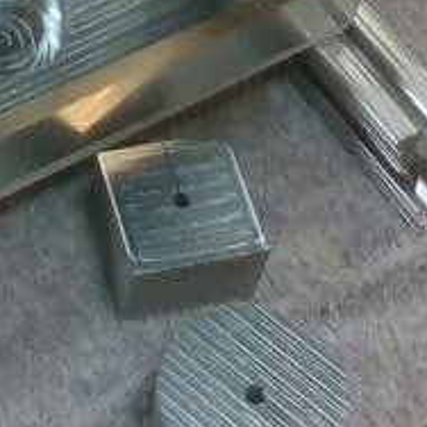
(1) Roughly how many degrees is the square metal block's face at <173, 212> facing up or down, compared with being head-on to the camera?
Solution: Up by 29 degrees.
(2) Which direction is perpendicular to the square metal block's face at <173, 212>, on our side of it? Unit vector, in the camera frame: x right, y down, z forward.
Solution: x=0.11, y=-0.48, z=-0.87
